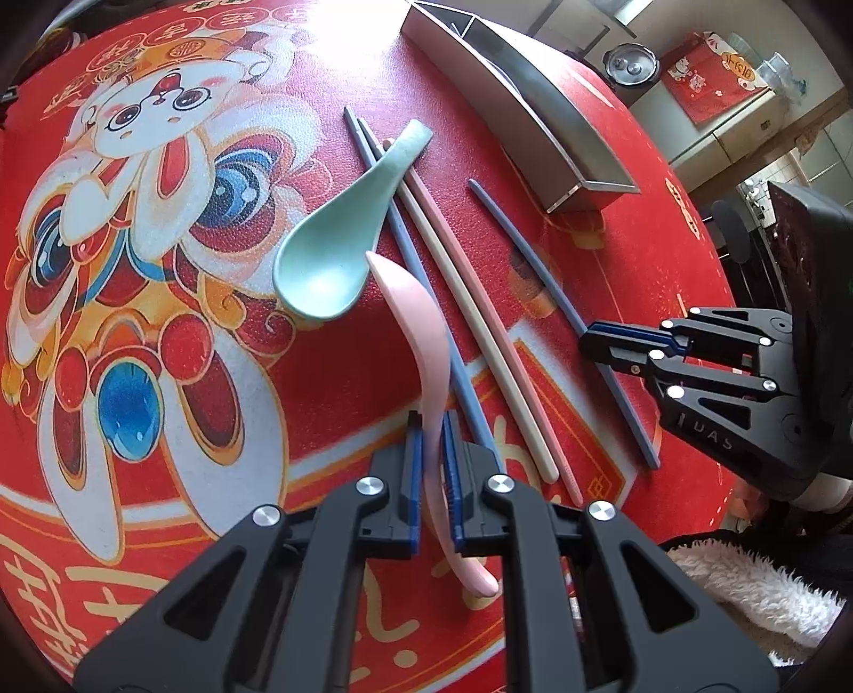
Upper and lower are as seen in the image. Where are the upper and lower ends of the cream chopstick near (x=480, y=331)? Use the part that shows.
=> (x=398, y=184) and (x=553, y=482)
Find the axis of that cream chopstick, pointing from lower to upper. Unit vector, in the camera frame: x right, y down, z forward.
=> x=-0.45, y=-0.89, z=0.07
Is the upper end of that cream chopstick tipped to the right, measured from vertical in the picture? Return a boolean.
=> false
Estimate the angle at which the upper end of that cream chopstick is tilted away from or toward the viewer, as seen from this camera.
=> 3° away
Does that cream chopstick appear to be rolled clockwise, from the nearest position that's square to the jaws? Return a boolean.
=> false
